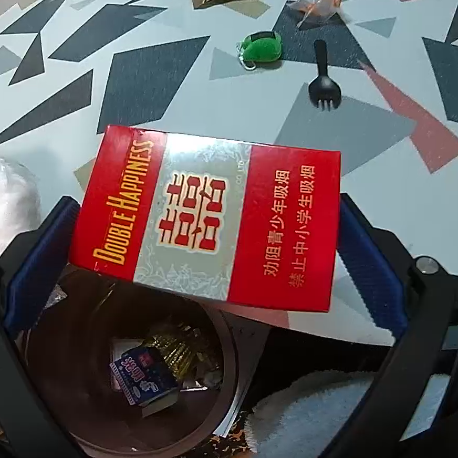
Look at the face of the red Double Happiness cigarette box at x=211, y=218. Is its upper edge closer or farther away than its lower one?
farther away
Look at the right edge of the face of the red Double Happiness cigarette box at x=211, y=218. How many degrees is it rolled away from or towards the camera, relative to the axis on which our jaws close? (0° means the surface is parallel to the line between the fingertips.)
6° towards
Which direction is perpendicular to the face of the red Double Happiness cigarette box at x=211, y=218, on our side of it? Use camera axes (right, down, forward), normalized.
[-0.04, -0.18, -0.98]
